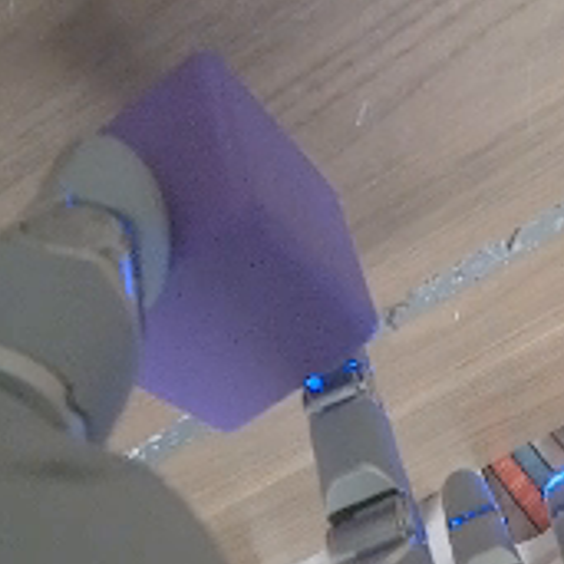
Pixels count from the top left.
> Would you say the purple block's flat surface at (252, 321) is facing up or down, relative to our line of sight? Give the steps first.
Normal (right, down, forward): [0.13, 0.58, -0.80]
Result: Down.
